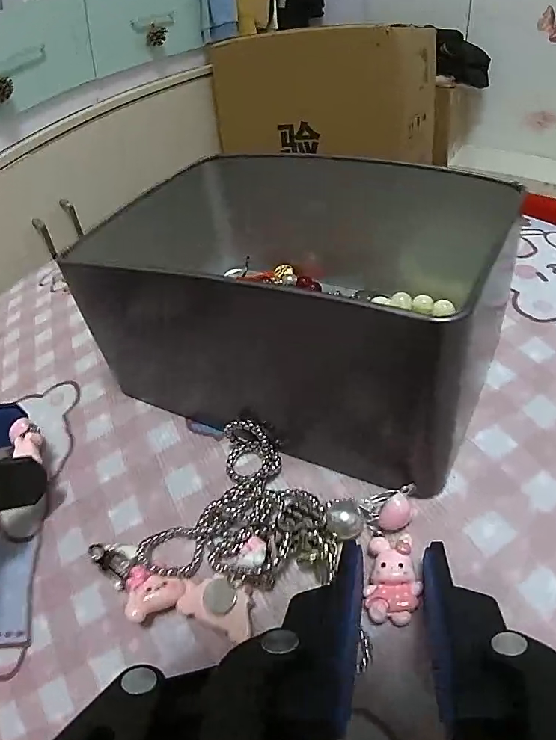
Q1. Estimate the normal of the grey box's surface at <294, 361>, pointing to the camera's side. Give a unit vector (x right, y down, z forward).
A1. [-0.50, 0.65, -0.57]

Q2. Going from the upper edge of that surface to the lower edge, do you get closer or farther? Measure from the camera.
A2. farther

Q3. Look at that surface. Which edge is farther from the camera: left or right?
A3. left

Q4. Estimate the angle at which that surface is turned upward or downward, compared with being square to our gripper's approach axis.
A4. 38 deg down

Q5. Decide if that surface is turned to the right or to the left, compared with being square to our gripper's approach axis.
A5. left

